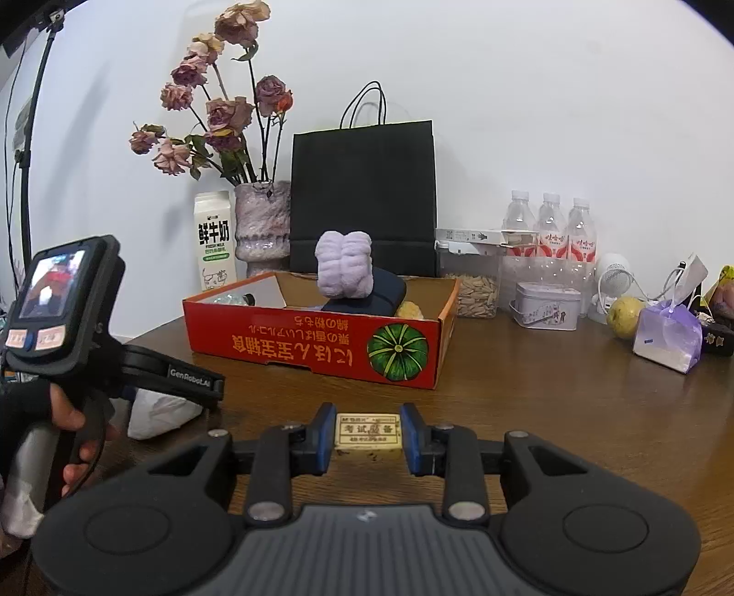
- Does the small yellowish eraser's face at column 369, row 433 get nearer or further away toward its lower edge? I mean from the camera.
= Nearer
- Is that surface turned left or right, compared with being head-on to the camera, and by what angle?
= Right by 5°
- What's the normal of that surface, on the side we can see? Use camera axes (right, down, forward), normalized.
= (0.06, -0.90, -0.43)
